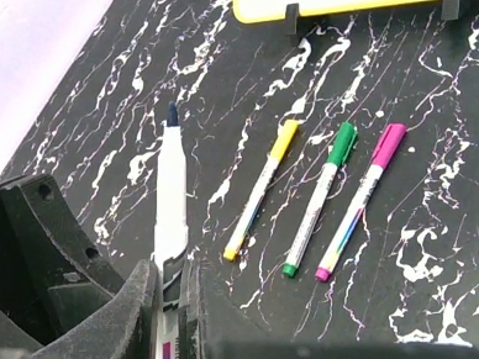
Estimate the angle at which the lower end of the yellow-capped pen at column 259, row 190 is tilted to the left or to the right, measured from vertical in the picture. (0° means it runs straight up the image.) 25° left
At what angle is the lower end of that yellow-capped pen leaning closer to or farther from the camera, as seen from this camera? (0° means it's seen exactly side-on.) 21° closer
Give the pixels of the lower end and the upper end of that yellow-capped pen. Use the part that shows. column 227, row 260 and column 292, row 119
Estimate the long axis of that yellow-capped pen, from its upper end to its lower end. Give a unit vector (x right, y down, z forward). x=-0.40, y=0.84, z=-0.35
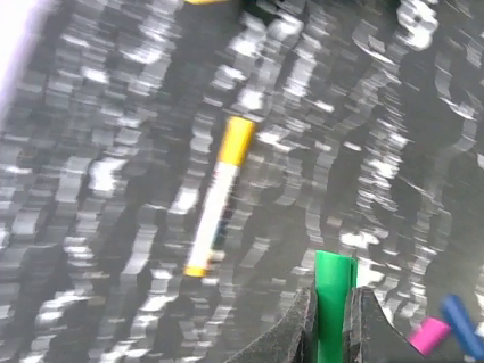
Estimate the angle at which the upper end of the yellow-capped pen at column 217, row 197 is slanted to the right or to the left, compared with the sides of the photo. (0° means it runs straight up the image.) 18° right
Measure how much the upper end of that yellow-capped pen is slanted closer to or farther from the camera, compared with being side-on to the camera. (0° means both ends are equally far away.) 7° farther
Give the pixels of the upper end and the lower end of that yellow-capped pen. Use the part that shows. column 243, row 118 and column 191, row 276
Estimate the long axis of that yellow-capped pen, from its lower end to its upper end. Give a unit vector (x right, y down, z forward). x=0.31, y=-0.93, z=0.17
